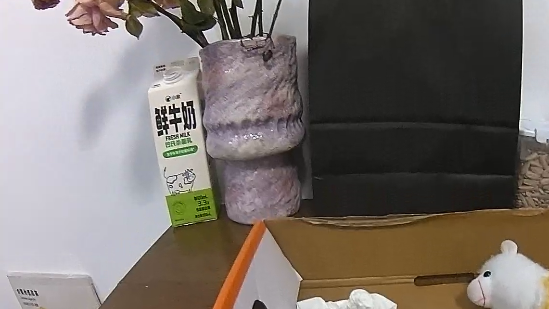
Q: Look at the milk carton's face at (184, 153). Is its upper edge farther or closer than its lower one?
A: Closer
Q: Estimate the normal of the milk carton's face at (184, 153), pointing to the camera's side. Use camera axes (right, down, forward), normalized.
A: (0.02, 0.20, -0.98)
